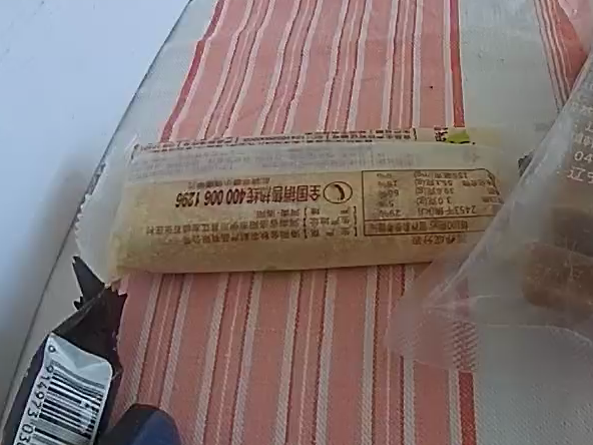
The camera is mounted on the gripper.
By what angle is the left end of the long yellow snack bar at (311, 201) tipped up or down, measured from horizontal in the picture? Down by 4 degrees
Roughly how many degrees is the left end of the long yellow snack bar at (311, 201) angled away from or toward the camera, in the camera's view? Away from the camera by 3 degrees
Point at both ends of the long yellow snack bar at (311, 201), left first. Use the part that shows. (104, 219) and (519, 186)
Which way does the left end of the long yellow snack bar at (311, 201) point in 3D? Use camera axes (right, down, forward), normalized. x=-0.99, y=0.08, z=0.08
